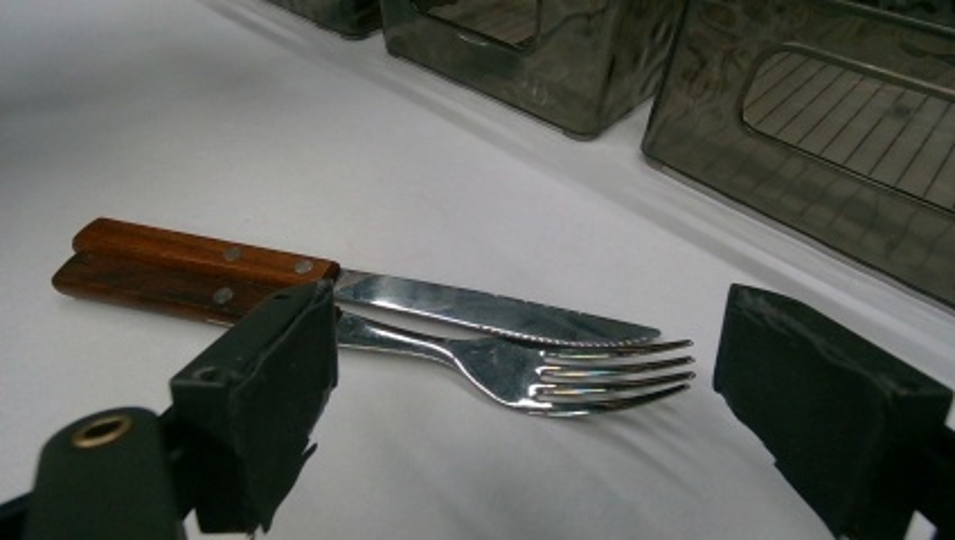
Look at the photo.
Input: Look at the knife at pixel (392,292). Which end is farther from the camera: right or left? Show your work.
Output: Ends: right (656,346); left (77,229)
Axis, left to right (right, down, forward): (0.98, 0.19, -0.11)
Result: Left.
